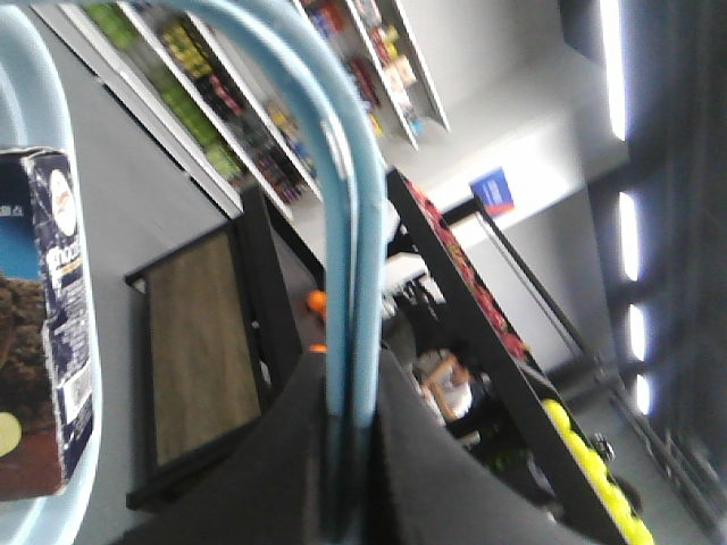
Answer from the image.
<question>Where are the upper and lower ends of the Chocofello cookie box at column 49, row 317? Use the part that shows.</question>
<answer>column 45, row 148 and column 52, row 494</answer>
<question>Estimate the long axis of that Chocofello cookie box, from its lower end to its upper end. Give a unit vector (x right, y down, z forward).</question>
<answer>[0.06, -0.98, -0.18]</answer>
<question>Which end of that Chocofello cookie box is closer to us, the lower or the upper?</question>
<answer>upper</answer>
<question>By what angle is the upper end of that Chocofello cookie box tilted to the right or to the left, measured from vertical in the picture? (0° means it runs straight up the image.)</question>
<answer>left by 1 deg</answer>
